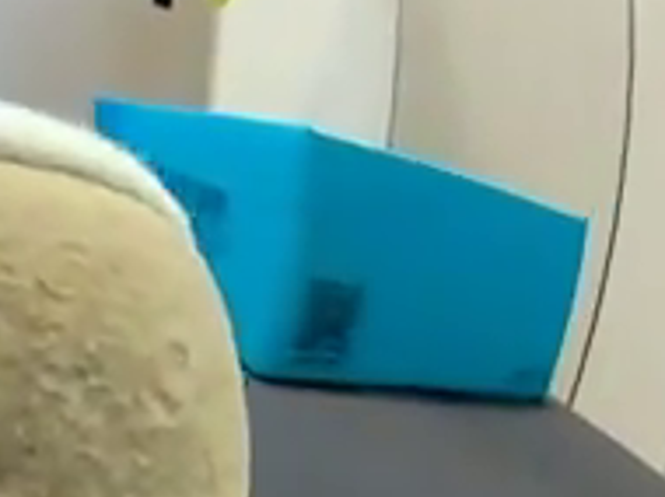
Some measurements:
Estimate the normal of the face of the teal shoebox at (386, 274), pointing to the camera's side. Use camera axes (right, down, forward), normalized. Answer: [0.57, 0.24, -0.78]
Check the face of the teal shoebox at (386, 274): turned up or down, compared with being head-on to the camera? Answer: Down
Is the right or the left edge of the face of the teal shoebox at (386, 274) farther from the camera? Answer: Right
